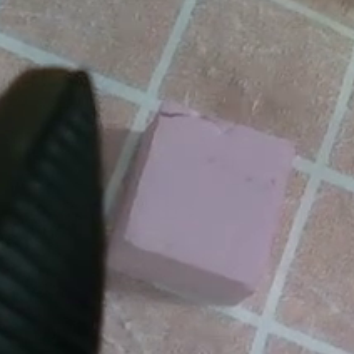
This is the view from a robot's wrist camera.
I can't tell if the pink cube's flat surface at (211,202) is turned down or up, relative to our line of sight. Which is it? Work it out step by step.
Normal (right, down, forward): (0.16, -0.22, -0.96)
Result: up
